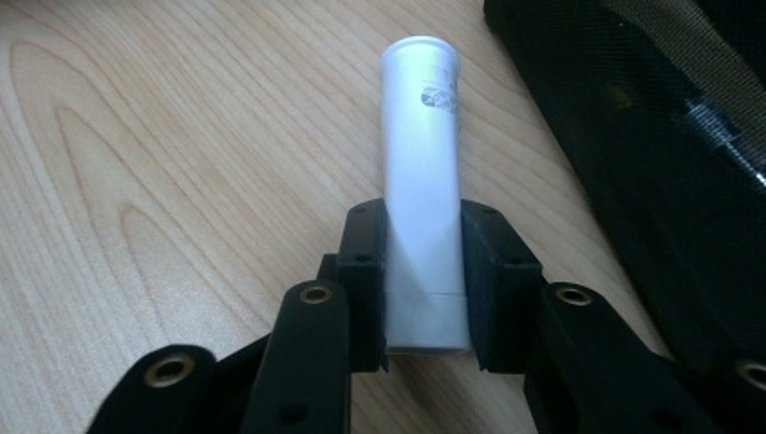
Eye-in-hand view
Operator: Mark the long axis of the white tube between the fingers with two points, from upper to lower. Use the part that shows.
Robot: (411, 36) and (430, 351)
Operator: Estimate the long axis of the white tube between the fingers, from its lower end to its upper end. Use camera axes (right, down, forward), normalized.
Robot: [-0.03, -0.96, 0.29]
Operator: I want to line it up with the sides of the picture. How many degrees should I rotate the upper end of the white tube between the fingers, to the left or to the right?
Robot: turn it 3° to the right
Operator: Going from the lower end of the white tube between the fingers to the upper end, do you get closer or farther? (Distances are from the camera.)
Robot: farther
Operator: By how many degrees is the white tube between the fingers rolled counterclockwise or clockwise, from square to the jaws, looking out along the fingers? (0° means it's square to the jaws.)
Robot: 2° counterclockwise
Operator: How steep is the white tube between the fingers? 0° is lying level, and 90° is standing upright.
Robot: 9°
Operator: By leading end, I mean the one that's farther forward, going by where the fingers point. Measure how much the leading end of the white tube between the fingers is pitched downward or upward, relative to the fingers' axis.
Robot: 55° upward
